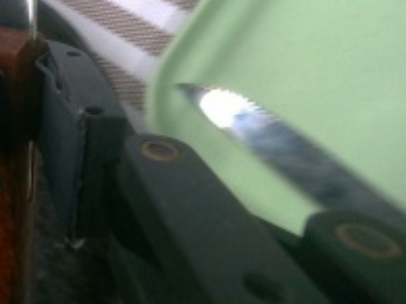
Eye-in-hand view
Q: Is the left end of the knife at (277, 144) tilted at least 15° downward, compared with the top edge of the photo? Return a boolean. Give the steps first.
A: Ends: left (184, 78); right (402, 232)
Result: false
